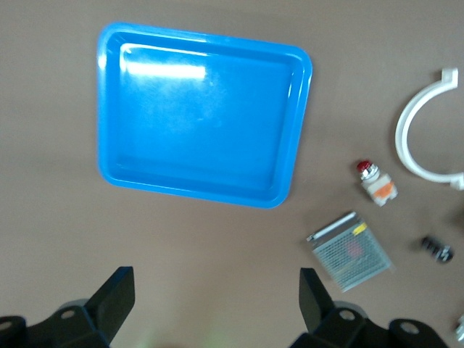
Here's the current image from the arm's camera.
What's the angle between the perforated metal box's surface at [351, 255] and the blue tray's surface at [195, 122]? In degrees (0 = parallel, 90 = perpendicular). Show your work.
Normal (right, down, forward): x=-0.07, y=0.30, z=-0.95
Other normal: x=-0.05, y=0.27, z=-0.96
Result: 2°.
